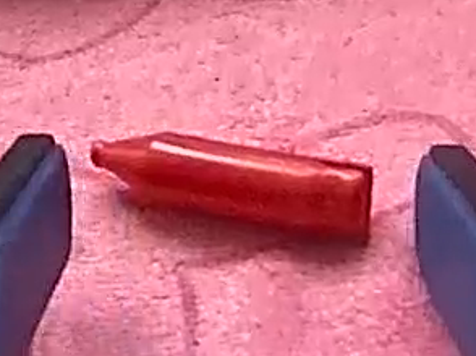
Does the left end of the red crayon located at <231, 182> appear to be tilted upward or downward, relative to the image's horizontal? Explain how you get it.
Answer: Ends: left <90, 155>; right <372, 206>
Result: Upward
